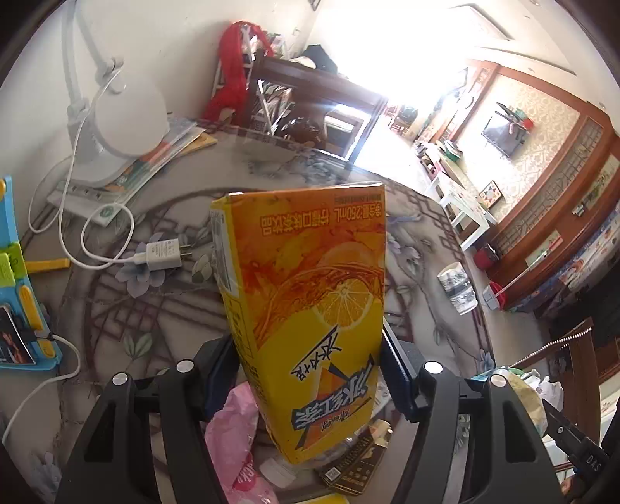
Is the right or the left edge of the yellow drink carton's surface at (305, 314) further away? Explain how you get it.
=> Normal (right, down, forward): [0.48, 0.18, -0.86]
Result: The right edge.
